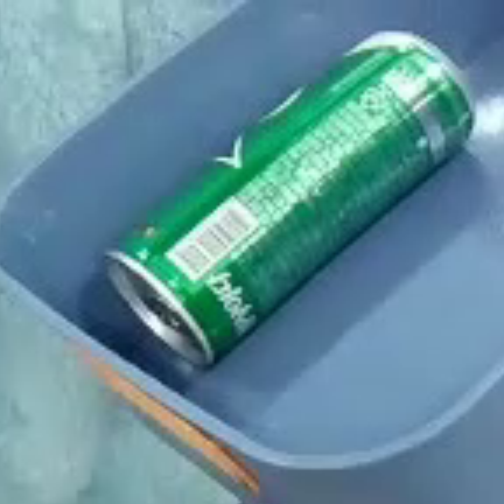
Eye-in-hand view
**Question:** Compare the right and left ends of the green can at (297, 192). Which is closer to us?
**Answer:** left

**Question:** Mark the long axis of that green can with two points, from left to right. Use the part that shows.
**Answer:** (147, 326) and (453, 64)

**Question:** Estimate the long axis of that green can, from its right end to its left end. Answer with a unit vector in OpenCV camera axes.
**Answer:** x=-0.71, y=0.66, z=-0.25

